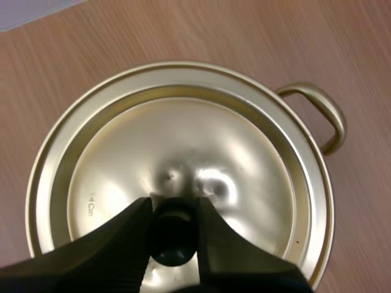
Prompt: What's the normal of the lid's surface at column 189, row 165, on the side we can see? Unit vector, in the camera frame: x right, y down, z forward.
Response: [-0.03, 0.02, -1.00]

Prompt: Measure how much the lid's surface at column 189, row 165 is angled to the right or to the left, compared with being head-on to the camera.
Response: 3° to the left

